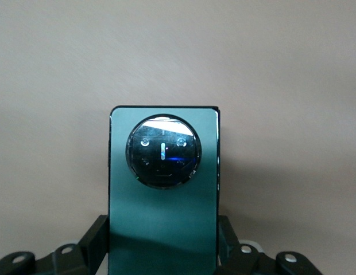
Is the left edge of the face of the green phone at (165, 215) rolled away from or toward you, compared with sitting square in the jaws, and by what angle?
away by 2 deg
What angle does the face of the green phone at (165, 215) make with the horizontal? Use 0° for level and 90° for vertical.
7 deg
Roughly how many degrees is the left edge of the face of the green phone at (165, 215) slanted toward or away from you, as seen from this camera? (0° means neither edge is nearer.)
away by 5 deg
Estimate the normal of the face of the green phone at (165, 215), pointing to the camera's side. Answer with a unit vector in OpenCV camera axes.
x=-0.03, y=-0.03, z=-1.00
